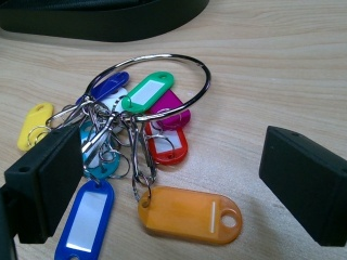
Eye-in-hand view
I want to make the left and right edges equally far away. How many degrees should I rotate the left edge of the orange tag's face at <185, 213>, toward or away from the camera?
turn it 2° toward the camera

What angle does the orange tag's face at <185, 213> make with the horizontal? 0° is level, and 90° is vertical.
4°

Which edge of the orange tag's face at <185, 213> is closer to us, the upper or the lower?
lower

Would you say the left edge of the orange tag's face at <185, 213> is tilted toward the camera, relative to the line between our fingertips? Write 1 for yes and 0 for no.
0

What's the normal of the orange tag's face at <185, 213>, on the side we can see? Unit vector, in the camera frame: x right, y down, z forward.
[-0.08, -0.55, -0.83]

